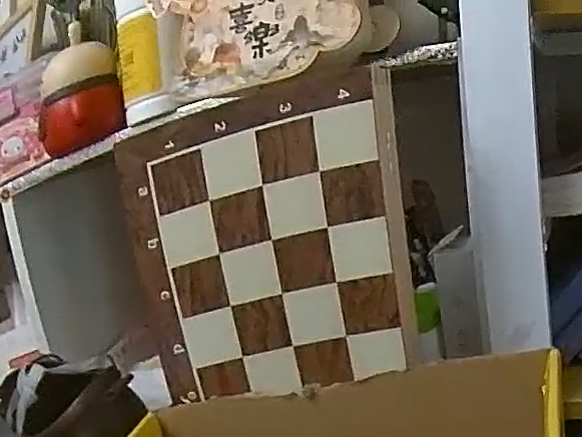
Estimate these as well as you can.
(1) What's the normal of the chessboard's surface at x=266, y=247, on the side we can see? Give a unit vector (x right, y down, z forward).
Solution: x=-0.31, y=0.15, z=-0.94
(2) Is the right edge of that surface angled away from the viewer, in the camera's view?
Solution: no
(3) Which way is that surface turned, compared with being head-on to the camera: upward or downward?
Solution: down
